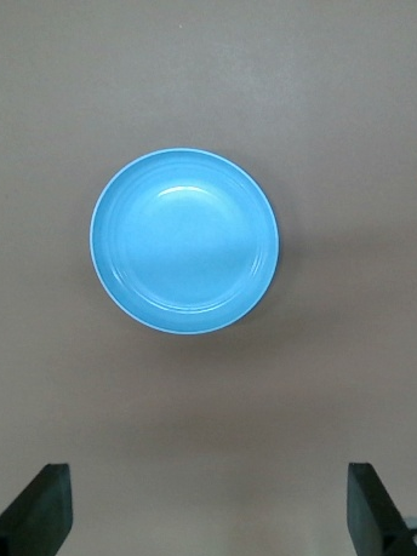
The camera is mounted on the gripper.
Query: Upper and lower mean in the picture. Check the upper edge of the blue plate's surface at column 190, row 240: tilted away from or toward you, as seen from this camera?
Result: Toward me
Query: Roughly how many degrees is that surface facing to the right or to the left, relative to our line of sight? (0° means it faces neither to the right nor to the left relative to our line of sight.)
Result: To the left by 6 degrees
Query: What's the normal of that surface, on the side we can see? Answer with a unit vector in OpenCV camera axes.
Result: [-0.07, 0.22, -0.97]
